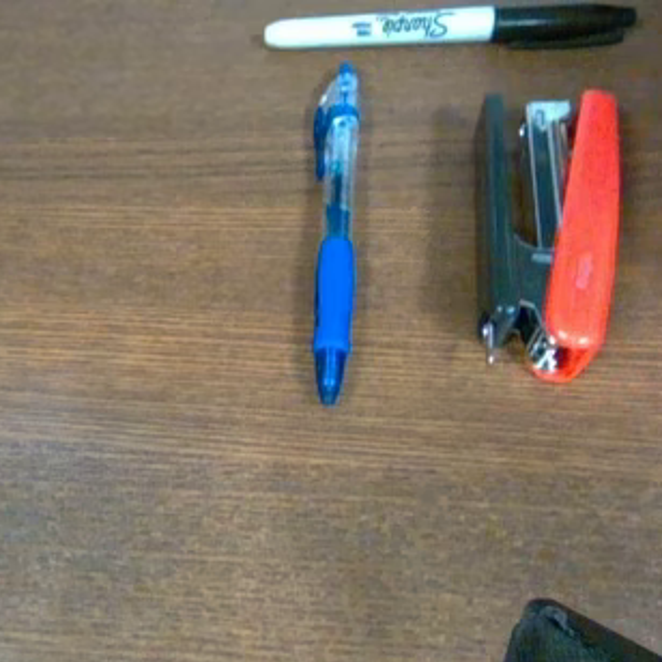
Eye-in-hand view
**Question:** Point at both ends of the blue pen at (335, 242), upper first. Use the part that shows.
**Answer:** (338, 63) and (333, 405)

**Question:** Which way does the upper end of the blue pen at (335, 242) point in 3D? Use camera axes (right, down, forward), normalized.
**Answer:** x=0.01, y=-0.82, z=0.58

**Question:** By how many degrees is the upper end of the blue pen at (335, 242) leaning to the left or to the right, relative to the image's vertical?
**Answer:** Right by 1°.

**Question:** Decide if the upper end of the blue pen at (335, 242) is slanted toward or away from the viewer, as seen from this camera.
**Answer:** Away.

